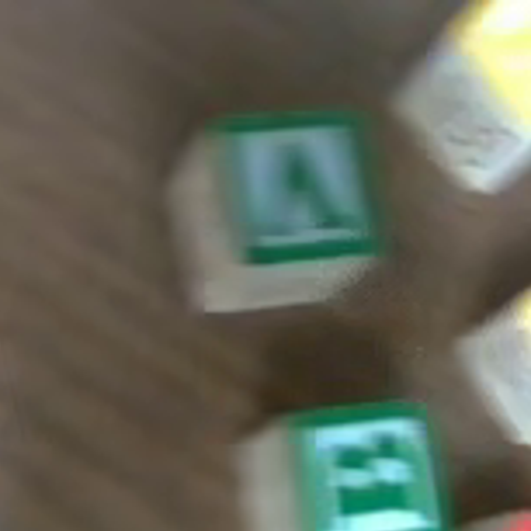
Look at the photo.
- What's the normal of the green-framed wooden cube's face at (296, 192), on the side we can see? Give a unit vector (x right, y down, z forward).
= [0.28, -0.32, -0.90]
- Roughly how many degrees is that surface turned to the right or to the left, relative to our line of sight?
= Right by 19°.
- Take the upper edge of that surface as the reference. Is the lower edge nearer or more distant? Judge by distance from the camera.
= Nearer.
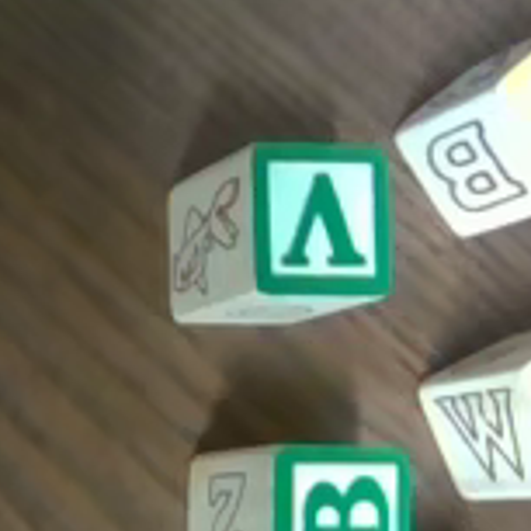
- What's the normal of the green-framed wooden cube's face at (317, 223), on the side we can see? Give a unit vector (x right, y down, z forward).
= [0.54, -0.20, -0.82]
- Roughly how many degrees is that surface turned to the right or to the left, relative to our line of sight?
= Right by 36°.
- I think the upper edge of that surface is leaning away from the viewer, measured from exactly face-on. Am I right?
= Yes.
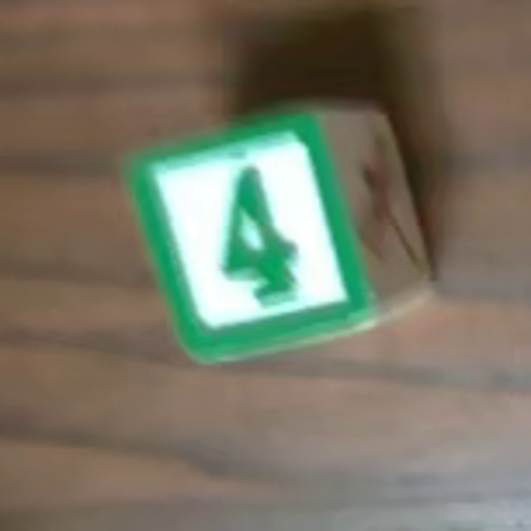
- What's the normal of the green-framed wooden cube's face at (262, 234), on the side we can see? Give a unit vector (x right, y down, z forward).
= [-0.39, 0.13, -0.91]
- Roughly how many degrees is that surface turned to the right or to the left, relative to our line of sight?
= Left by 23°.
